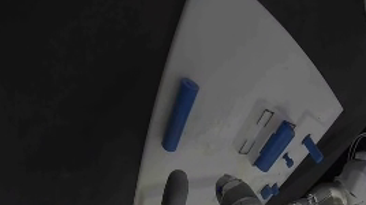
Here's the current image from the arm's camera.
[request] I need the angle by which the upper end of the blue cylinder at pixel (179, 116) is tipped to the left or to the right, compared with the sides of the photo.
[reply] Right by 20°
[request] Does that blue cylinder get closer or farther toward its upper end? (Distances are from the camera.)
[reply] Closer
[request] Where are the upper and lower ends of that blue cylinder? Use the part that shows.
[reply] (192, 80) and (167, 150)
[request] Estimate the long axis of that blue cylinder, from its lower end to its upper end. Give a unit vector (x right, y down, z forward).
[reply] (0.38, -0.85, -0.36)
